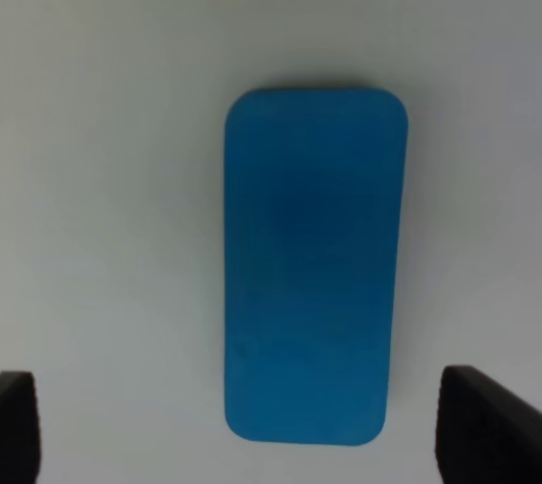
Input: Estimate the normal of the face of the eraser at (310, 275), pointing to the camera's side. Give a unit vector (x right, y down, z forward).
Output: (0.03, 0.25, -0.97)
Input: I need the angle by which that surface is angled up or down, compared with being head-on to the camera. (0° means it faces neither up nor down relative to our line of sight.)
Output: Down by 18°
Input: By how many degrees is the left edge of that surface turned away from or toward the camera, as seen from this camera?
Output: Toward by 5°
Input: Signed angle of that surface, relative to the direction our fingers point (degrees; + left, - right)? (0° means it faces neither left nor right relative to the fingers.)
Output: 3
